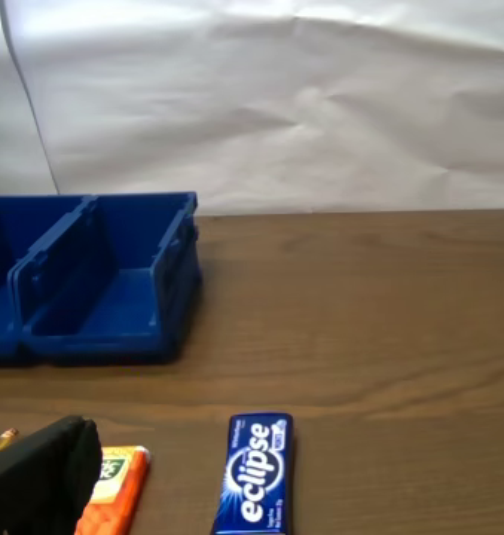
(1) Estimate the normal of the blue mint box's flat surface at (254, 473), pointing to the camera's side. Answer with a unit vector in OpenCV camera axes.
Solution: (-0.07, -0.86, -0.50)
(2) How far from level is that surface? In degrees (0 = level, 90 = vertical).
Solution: 1 deg
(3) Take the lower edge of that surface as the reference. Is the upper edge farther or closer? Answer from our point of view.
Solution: farther
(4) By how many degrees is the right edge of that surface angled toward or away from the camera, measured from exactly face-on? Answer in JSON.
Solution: {"direction": "toward", "degrees": 6}
